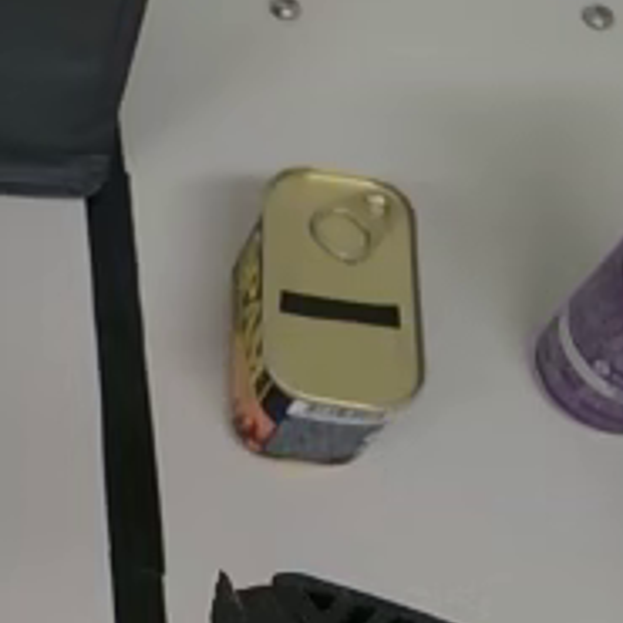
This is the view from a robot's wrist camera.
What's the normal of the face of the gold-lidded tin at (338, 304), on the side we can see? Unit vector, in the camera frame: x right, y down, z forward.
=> x=0.31, y=-0.56, z=-0.77
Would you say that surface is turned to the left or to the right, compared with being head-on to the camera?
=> right
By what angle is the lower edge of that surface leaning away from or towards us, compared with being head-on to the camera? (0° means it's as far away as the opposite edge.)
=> 36° towards
